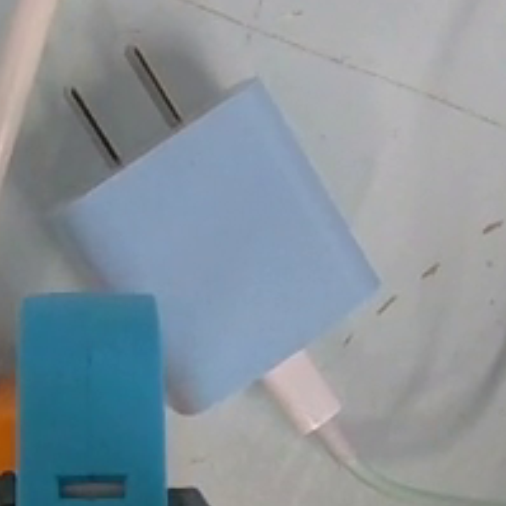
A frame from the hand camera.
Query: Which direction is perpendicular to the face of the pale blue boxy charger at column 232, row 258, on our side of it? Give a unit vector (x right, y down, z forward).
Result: [0.27, 0.03, -0.96]
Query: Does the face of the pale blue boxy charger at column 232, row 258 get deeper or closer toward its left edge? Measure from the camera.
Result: Closer
